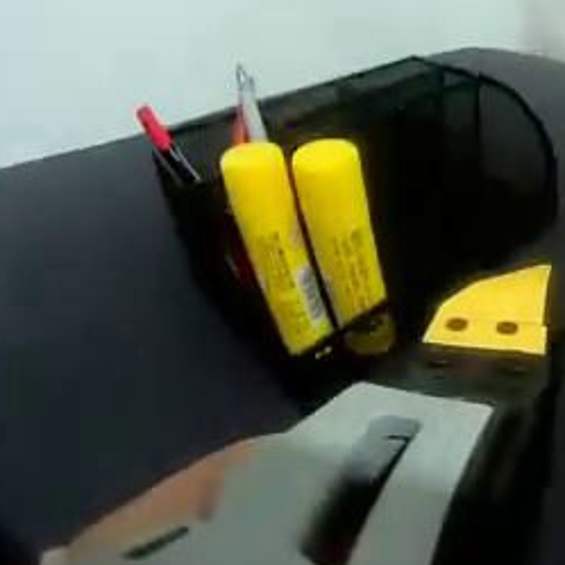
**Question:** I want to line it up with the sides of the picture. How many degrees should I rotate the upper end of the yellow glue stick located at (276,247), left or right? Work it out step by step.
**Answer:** Ends: upper (250,142); lower (312,349)
Result: turn it 17° right

